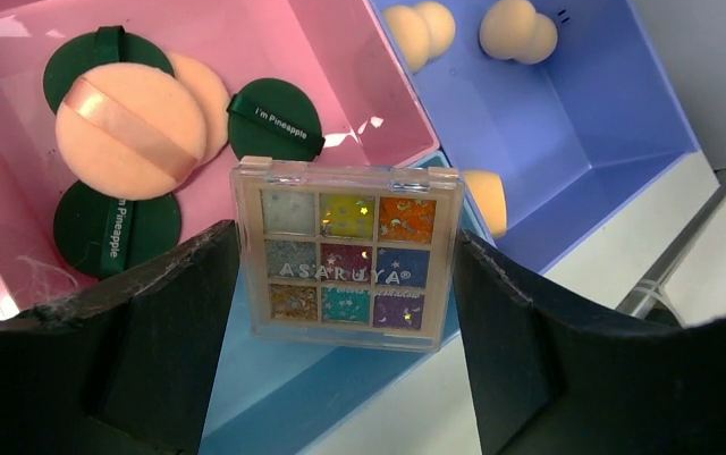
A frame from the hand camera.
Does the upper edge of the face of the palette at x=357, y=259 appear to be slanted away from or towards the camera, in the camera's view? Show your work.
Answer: Normal (right, down, forward): [-0.05, 0.47, -0.88]
Result: Towards
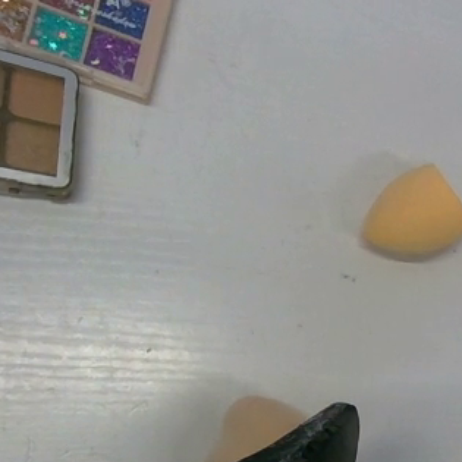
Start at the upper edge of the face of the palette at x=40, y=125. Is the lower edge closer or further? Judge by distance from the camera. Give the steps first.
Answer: Normal (right, down, forward): [0.12, -0.30, -0.95]
Result: Closer
